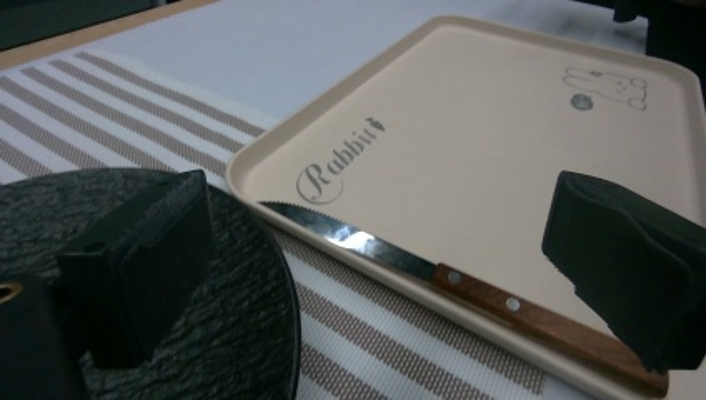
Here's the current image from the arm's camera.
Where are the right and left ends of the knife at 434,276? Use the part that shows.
669,383 and 264,198
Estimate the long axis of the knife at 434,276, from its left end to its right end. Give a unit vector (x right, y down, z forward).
x=0.87, y=0.36, z=-0.35
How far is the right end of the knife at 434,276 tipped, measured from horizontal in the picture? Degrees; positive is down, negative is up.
24
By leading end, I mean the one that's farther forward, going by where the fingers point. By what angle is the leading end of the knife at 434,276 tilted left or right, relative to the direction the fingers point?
Left by 63 degrees.
